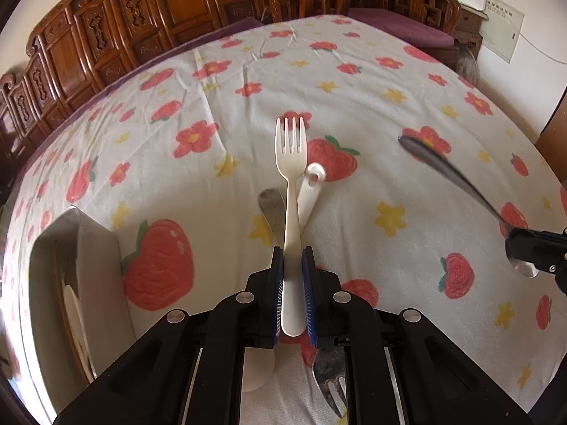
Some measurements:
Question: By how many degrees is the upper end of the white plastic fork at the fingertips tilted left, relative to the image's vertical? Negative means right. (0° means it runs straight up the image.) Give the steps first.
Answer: Ends: upper 290,117; lower 293,336
Result: 1

